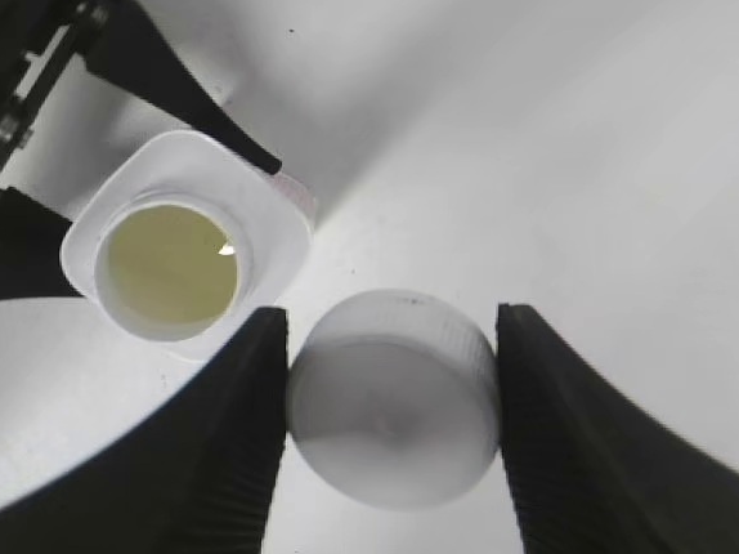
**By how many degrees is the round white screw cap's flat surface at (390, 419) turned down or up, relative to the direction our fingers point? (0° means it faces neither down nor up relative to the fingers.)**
7 degrees up

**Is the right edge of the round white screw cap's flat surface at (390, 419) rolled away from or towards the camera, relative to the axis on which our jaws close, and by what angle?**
10 degrees towards

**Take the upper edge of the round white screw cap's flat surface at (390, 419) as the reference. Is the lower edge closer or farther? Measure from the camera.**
Farther

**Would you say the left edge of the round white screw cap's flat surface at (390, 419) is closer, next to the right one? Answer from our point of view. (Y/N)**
N

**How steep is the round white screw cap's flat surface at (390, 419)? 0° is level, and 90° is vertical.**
14 degrees

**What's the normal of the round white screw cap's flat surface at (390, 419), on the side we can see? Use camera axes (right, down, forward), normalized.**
[-0.19, 0.37, -0.91]

